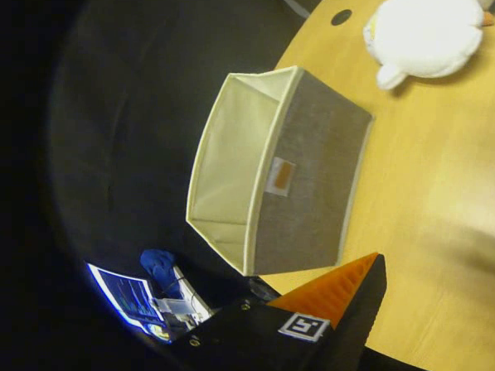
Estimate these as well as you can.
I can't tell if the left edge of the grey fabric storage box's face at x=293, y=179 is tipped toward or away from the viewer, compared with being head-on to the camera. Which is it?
Toward the viewer.
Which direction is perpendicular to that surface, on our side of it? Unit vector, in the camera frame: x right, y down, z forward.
x=0.50, y=0.22, z=-0.84
